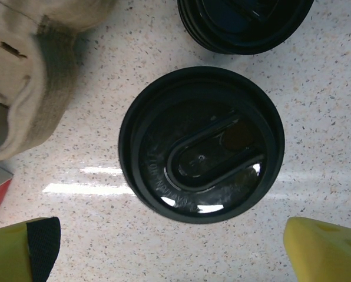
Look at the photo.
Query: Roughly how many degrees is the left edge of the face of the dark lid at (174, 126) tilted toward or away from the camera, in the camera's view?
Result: 4° away.
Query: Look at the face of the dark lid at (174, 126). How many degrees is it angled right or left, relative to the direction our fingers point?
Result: 6° left.
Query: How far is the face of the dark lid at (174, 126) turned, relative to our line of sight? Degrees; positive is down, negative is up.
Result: 13
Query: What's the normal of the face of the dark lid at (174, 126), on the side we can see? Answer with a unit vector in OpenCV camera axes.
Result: [-0.07, 0.28, -0.96]
